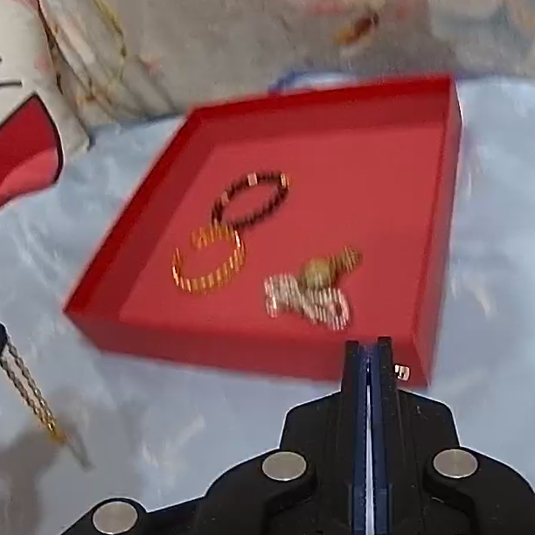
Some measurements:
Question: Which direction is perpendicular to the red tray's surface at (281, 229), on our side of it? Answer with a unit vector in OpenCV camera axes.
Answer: (-0.35, -0.64, -0.68)

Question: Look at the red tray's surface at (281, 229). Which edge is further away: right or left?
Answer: left

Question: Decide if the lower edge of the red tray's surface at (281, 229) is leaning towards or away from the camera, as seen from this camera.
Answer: towards

